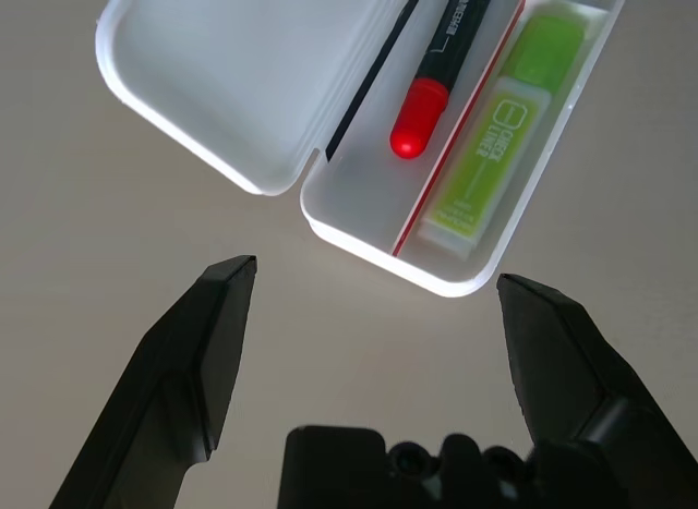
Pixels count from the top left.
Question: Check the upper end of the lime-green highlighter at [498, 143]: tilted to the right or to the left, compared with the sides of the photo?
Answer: to the right

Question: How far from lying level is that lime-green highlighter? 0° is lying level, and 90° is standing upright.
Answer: 1 deg

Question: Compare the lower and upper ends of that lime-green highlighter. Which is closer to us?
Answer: the lower end

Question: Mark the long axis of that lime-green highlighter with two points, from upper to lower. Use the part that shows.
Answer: [562, 14] and [445, 249]

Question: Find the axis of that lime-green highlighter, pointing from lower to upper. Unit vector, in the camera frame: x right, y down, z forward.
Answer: (0.46, -0.88, 0.12)

